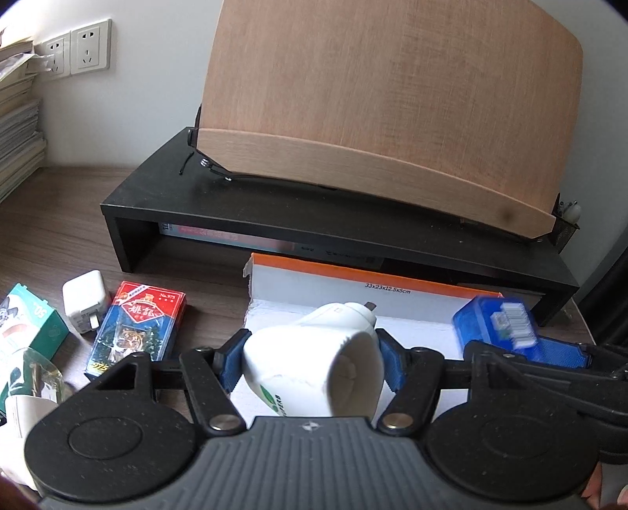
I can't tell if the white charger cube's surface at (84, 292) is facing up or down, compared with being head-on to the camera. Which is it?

up

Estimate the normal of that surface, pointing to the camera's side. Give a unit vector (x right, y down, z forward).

[0.18, -0.71, -0.68]

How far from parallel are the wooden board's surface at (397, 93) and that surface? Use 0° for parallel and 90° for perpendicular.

72 degrees

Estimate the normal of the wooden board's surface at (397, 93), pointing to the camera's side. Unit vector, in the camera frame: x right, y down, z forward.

[0.01, 0.44, -0.90]

